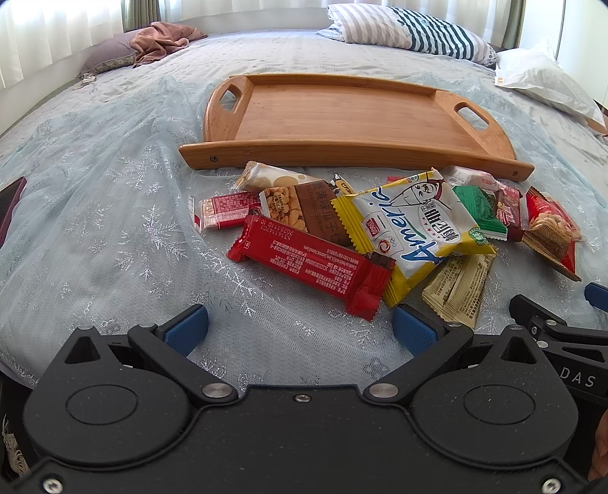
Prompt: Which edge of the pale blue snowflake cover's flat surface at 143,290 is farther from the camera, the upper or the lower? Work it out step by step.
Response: Normal (right, down, forward): x=0.03, y=-0.67, z=-0.74
Result: the upper edge

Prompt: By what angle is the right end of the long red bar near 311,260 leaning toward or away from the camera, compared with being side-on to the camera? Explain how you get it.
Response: Ends: right 385,292; left 238,228
Axis, left to right (right, down, forward): x=0.89, y=0.38, z=-0.26
Result: 14 degrees toward the camera

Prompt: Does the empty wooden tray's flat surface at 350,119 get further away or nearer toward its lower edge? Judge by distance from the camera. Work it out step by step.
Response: Normal (right, down, forward): x=0.03, y=-0.66, z=-0.75
Result: nearer

